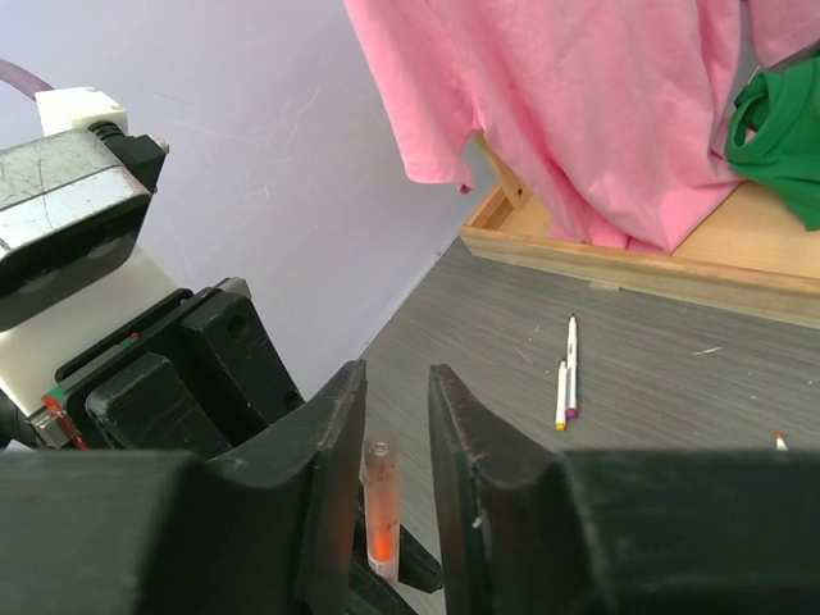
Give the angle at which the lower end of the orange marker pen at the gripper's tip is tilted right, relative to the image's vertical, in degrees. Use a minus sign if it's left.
1

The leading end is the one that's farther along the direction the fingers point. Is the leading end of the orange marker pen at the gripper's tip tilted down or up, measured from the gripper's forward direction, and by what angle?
75° up

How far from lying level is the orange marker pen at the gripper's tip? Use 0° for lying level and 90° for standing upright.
54°

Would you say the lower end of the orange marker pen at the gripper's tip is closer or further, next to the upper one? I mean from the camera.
further

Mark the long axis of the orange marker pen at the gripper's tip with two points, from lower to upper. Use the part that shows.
(383, 583) and (380, 433)

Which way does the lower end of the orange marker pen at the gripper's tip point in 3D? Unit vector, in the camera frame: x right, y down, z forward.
x=-0.02, y=0.83, z=0.56

